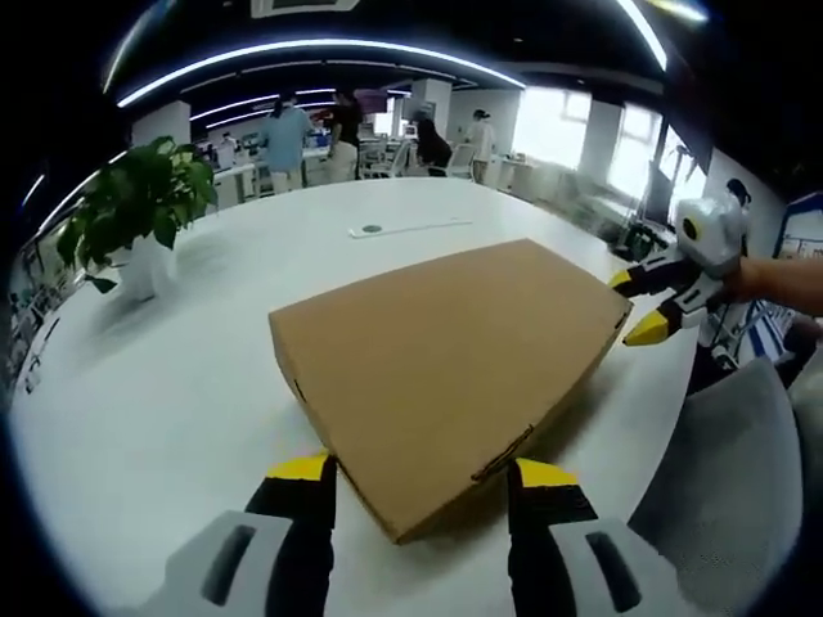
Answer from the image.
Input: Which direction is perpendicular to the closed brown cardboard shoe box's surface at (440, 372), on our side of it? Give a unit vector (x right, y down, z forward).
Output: (0.06, -0.79, -0.61)
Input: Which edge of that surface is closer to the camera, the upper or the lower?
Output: Lower.
